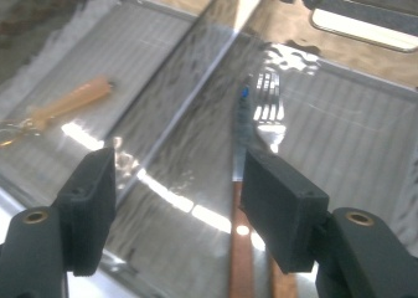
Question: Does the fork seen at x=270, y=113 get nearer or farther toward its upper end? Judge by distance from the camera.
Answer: farther

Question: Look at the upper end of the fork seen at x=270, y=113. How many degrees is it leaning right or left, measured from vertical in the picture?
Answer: 5 deg left

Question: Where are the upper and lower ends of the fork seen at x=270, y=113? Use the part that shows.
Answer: x=266, y=71 and x=273, y=153

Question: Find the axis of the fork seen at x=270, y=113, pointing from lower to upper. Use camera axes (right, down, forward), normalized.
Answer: x=0.02, y=-0.89, z=0.45

